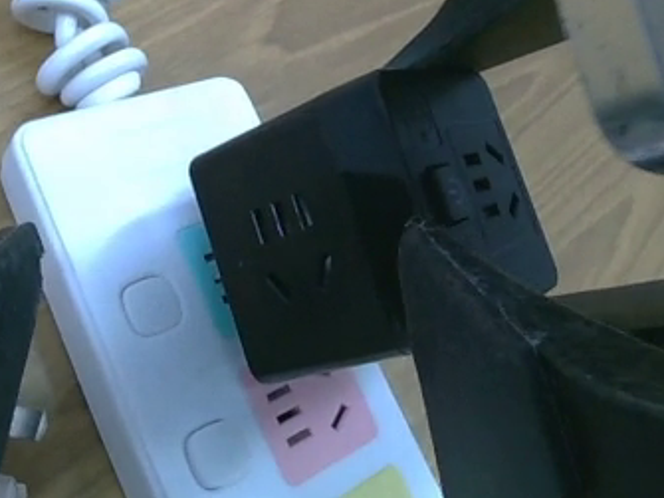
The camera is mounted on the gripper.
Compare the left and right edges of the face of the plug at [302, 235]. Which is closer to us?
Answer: Right
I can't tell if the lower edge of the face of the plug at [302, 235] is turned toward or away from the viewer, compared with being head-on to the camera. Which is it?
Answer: Away
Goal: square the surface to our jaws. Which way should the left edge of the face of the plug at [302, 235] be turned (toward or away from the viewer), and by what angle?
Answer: Turn it 37° toward the viewer
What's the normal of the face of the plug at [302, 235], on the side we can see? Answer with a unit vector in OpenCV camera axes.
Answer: x=-0.51, y=0.20, z=-0.84
